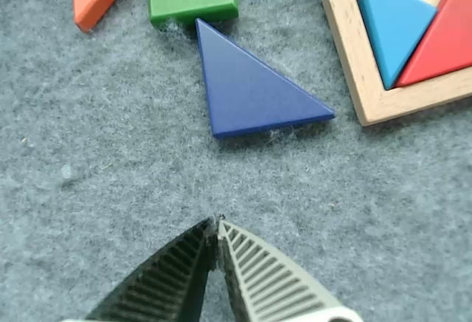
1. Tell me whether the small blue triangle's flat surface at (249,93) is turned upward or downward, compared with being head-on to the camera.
Upward
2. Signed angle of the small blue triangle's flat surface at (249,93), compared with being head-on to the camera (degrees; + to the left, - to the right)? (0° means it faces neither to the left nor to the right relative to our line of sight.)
3
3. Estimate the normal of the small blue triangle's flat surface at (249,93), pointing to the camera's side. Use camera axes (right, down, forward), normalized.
[-0.09, -0.10, -0.99]
